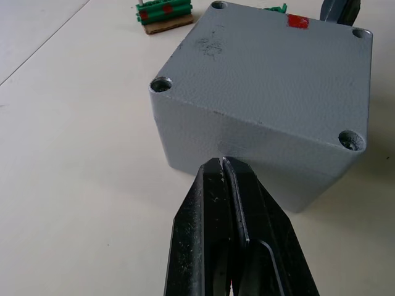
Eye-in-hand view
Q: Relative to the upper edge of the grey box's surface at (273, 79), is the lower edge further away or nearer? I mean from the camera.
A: nearer
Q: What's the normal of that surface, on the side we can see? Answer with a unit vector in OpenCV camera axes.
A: [-0.01, -0.56, -0.83]
